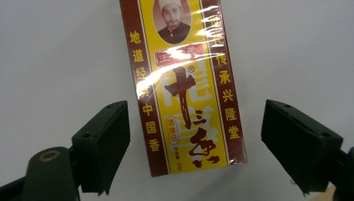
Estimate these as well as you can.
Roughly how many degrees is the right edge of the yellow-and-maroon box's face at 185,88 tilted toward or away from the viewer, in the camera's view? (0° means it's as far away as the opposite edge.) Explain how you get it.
Normal (right, down, forward): [-0.05, 0.03, -1.00]
Result: 0°.
